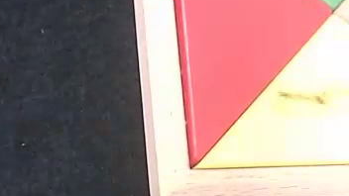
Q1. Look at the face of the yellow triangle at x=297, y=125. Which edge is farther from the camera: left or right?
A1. the right edge

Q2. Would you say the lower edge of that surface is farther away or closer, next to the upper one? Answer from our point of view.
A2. closer

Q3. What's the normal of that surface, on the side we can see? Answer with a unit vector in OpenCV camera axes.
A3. [0.31, -0.30, -0.90]

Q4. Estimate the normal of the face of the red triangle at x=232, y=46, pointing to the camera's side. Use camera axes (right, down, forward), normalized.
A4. [0.36, -0.28, -0.89]

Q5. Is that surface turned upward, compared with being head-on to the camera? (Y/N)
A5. Y

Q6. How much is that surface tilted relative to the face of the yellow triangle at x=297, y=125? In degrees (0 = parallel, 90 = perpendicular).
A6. 3°

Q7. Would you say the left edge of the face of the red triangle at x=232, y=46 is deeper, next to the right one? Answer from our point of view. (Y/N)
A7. N

